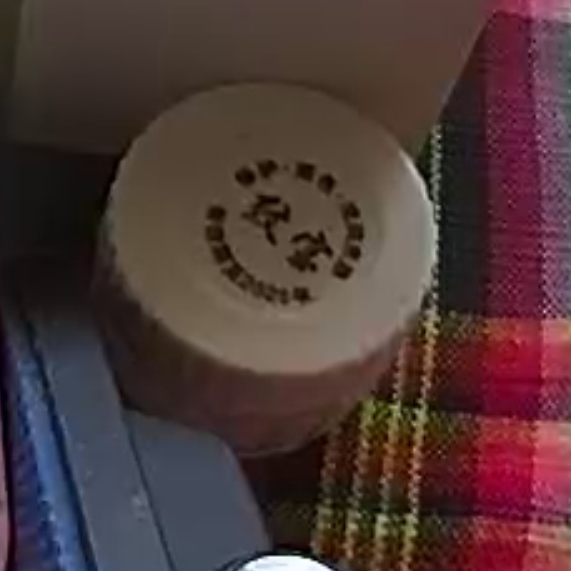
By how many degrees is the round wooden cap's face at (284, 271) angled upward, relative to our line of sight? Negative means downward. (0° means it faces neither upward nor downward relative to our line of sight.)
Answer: 26
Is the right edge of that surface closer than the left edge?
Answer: No.
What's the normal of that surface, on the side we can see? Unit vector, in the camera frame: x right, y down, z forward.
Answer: [0.20, -0.42, -0.88]
